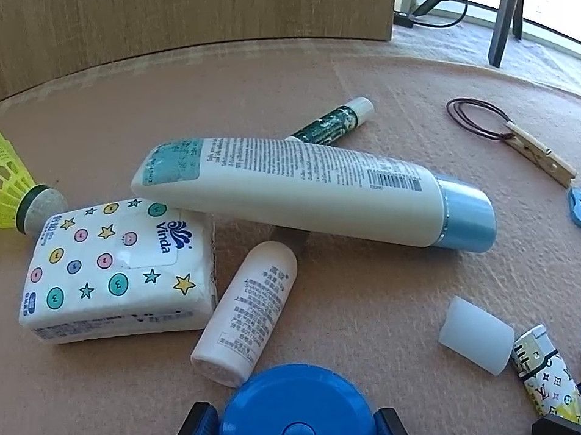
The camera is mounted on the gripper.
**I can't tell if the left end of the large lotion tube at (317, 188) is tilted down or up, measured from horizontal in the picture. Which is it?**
Up

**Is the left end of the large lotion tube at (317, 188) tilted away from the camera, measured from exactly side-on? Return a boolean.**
False

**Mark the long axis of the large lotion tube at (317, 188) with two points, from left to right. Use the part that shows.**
(133, 166) and (497, 230)

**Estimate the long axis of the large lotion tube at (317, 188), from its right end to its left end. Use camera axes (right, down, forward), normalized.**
[-0.98, -0.15, -0.12]

